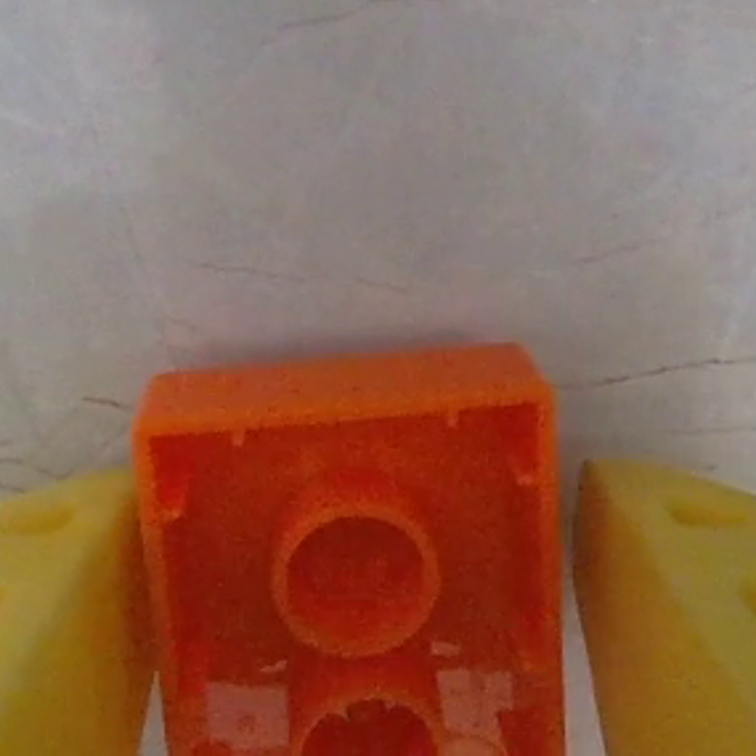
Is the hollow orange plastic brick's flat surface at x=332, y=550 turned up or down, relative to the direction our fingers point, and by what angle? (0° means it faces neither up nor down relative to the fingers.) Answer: Up by 20°
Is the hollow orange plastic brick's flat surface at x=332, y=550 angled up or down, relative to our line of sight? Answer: Down
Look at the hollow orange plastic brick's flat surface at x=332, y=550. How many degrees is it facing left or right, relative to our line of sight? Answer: Right by 2°
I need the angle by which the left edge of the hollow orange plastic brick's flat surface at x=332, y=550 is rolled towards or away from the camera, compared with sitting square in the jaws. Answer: Towards by 3°
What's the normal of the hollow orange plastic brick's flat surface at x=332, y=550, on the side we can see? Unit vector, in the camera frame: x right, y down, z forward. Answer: x=0.07, y=0.33, z=-0.94
